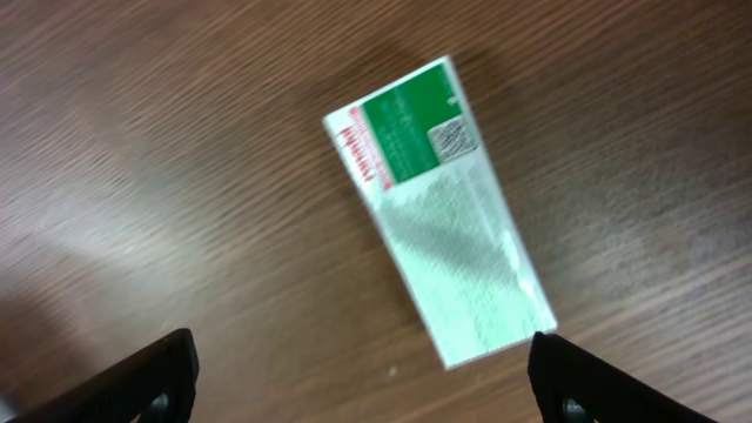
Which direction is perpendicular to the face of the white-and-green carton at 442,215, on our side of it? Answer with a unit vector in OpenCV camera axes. [-0.07, 0.24, -0.97]
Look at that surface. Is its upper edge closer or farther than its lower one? closer
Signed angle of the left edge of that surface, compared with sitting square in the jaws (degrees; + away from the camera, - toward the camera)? 4
